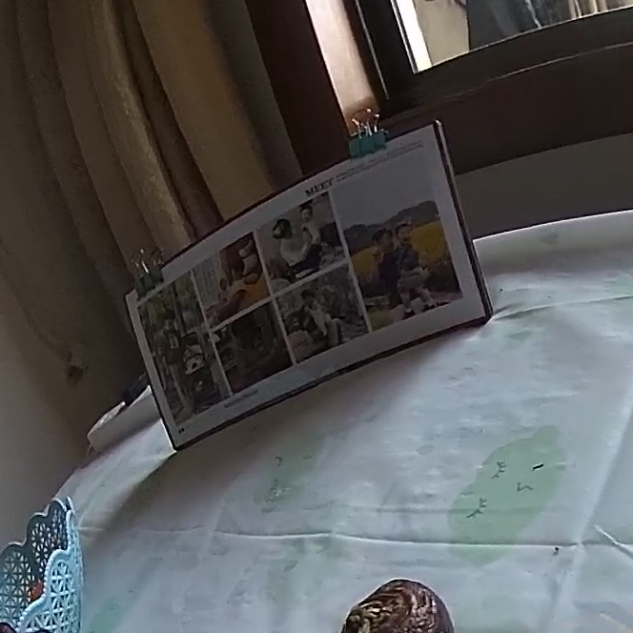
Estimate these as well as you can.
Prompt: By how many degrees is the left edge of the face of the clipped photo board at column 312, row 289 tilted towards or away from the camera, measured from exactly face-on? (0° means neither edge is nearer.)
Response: 27 degrees away from the camera.

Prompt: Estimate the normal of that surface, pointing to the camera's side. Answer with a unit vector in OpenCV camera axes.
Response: x=-0.44, y=0.10, z=-0.89

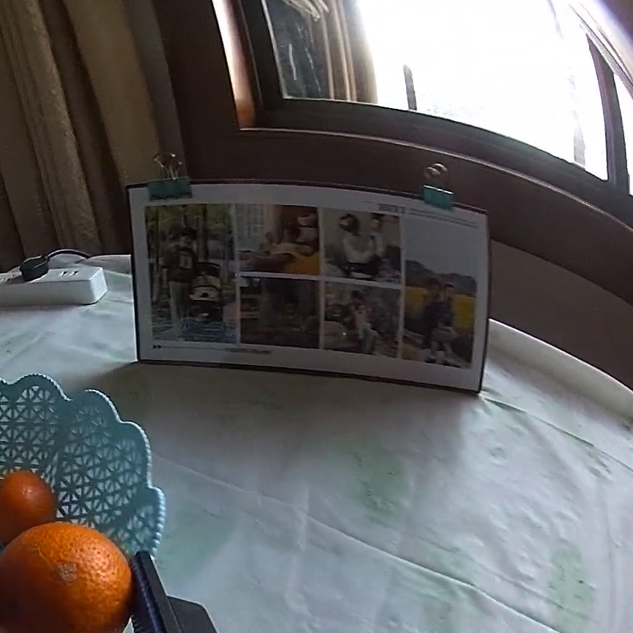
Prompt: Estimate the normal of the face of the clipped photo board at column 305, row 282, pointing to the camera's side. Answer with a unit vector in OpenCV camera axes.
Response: x=0.11, y=0.11, z=-0.99

